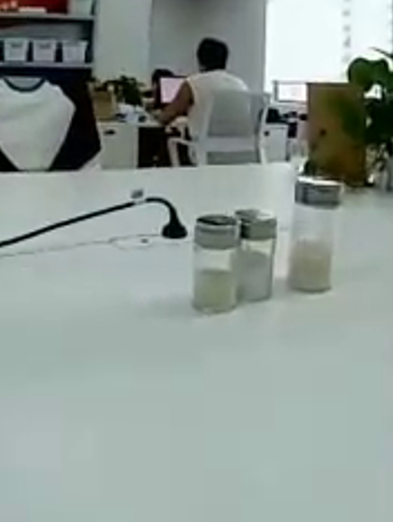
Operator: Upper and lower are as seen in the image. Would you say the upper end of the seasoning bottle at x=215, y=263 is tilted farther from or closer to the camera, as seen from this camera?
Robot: Closer.
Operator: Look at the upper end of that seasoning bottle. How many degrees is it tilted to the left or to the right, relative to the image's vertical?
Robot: 3 degrees right.
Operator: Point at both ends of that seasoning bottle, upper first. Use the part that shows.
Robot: x=217, y=214 and x=212, y=311
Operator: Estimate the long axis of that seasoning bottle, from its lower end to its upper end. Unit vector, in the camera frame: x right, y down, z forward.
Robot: x=0.04, y=-0.95, z=-0.32
